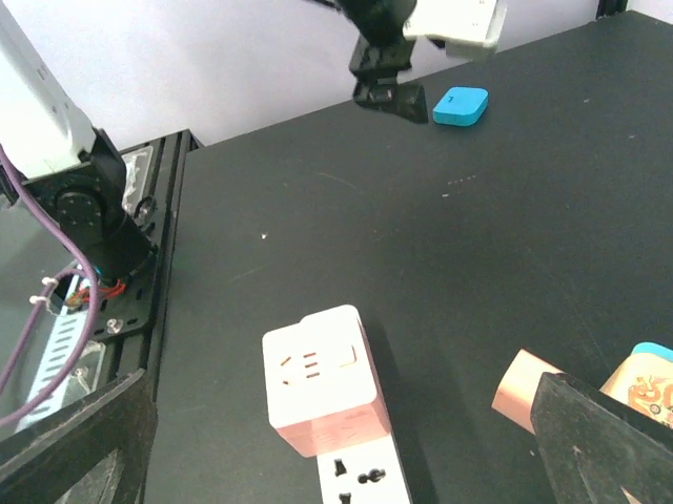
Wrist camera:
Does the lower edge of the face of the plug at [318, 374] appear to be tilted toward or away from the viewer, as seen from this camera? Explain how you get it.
Normal (right, down, forward): (-0.23, -0.63, -0.74)
Result: Toward.

